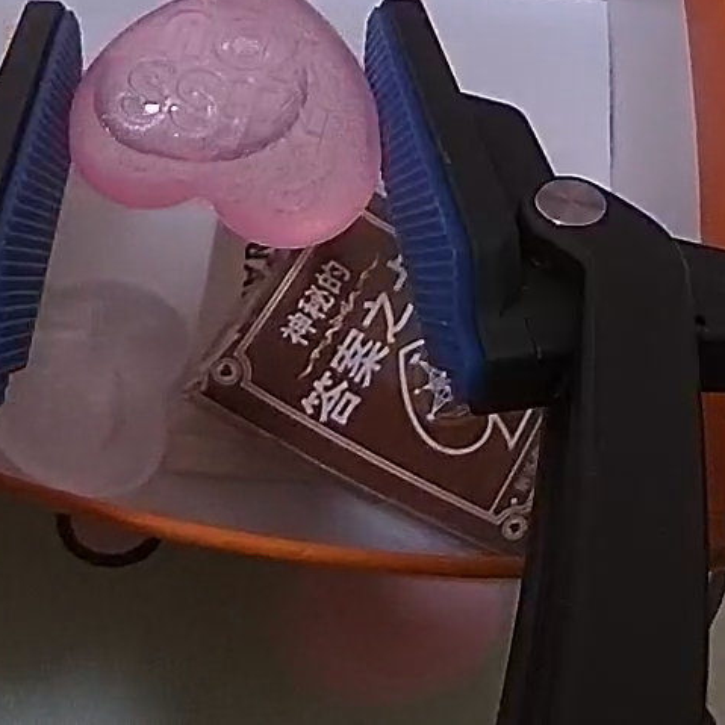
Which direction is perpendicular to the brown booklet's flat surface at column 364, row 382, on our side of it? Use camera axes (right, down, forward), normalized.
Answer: (0.14, -0.21, -0.97)
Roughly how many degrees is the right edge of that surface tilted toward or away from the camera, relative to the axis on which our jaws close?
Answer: 0°
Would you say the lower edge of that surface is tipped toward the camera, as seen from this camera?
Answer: yes
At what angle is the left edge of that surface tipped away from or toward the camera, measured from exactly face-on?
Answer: 8° toward
